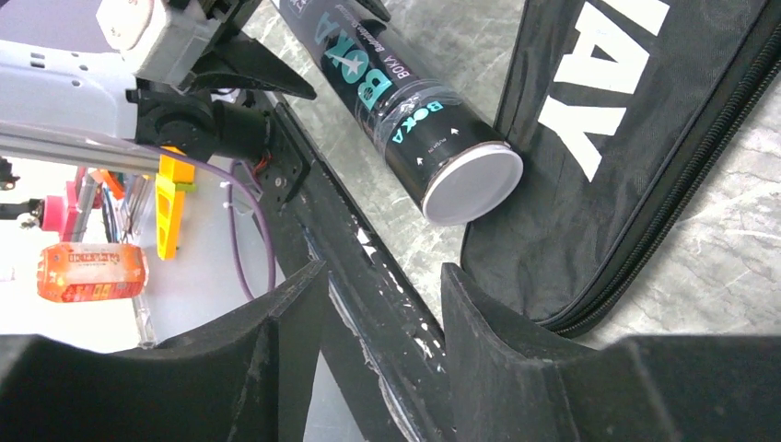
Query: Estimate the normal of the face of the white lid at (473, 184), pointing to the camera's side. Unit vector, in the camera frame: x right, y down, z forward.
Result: (0.35, 0.73, -0.59)
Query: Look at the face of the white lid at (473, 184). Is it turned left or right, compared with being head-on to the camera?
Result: Right.
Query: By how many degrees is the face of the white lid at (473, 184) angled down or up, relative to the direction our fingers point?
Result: Down by 1°.
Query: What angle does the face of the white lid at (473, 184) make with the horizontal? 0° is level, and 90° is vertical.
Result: 83°.
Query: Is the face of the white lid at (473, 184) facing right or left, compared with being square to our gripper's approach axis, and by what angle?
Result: Right by 22°.
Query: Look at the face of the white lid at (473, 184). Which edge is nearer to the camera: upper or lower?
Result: The upper edge.
